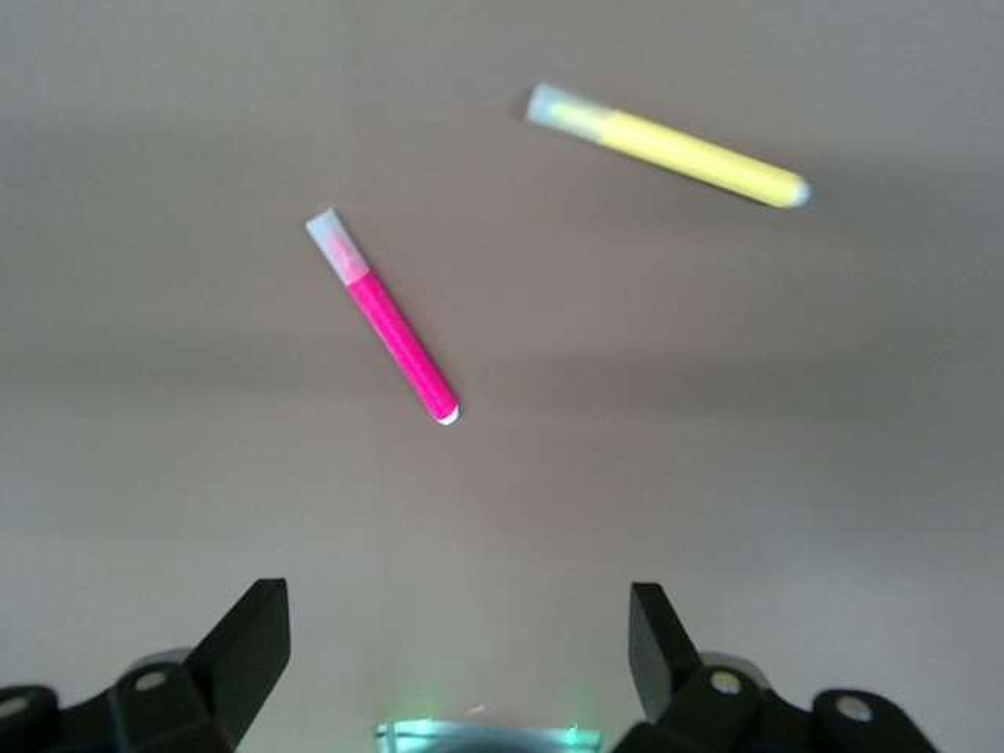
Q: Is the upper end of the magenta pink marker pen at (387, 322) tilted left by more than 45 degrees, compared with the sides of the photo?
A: no
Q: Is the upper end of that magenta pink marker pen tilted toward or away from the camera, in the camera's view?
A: toward
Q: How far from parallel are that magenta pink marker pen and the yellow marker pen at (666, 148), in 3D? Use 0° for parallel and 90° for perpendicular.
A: 44 degrees
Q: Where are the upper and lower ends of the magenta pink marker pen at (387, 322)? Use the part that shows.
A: (316, 217) and (454, 421)
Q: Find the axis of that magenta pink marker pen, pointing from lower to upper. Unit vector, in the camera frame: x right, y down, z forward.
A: x=-0.47, y=-0.78, z=-0.42
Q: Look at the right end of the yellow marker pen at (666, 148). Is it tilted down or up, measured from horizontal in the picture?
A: down
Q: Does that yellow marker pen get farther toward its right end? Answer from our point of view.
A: yes
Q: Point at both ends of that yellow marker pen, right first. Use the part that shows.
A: (807, 200) and (530, 99)
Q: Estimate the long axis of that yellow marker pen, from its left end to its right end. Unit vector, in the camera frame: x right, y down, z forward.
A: x=0.95, y=0.29, z=0.11
